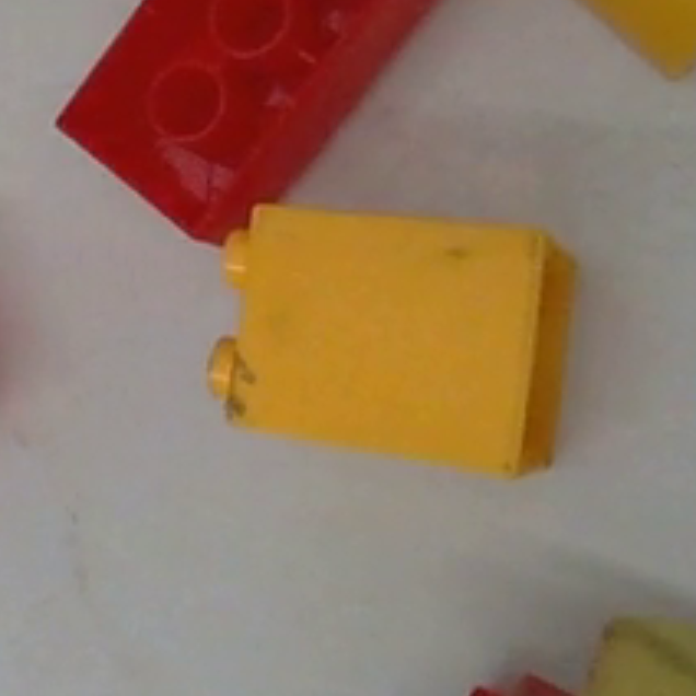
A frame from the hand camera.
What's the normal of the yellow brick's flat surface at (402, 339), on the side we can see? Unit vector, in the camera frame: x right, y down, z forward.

x=-0.26, y=-0.03, z=-0.97

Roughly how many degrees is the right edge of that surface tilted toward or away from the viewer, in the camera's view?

13° toward the viewer.

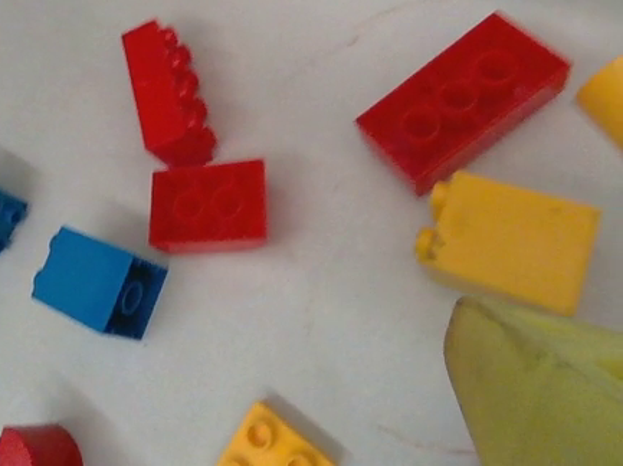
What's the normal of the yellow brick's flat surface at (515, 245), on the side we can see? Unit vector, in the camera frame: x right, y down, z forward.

x=-0.22, y=-0.22, z=-0.95

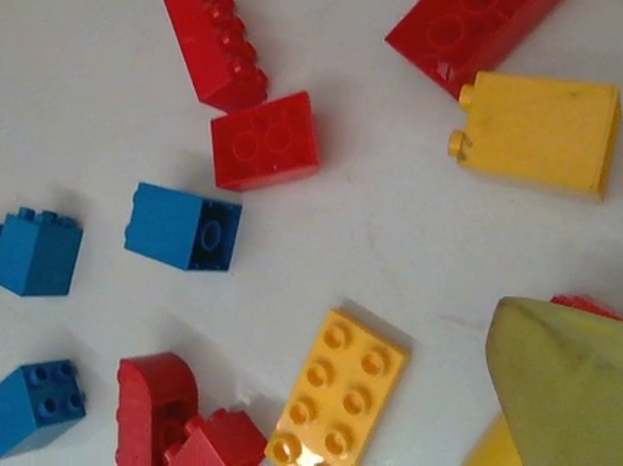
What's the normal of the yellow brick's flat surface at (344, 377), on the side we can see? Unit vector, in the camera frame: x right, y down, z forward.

x=-0.43, y=-0.07, z=-0.90

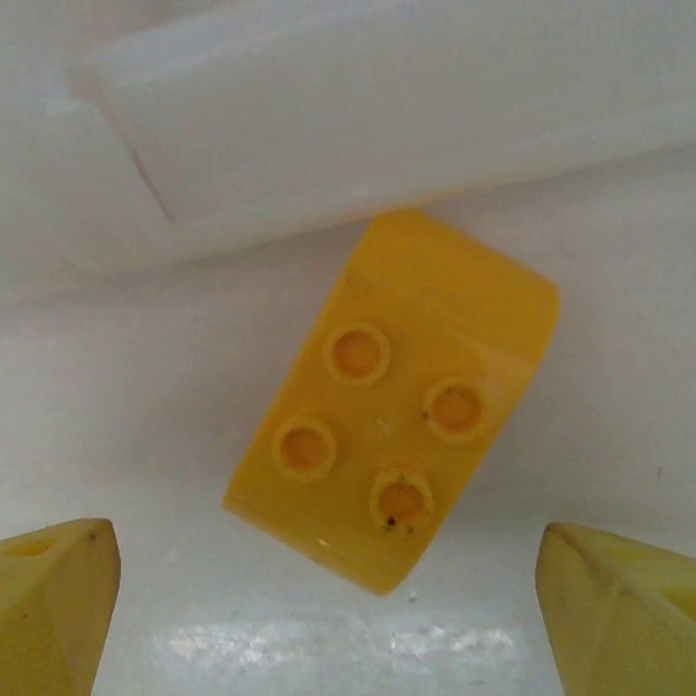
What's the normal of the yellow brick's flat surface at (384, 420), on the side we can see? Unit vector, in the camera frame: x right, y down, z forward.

x=-0.09, y=0.14, z=-0.99

